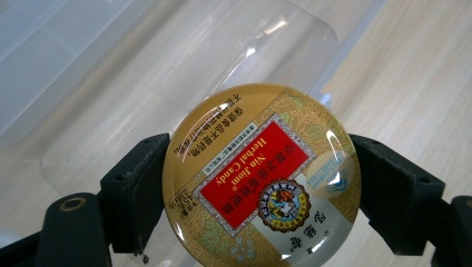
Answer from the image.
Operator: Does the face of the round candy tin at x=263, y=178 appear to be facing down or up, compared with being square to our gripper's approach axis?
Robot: Up.
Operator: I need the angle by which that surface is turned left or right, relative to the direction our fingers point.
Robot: Left by 1°.
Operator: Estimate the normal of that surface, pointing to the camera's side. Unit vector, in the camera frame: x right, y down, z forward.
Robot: x=-0.01, y=-0.13, z=-0.99
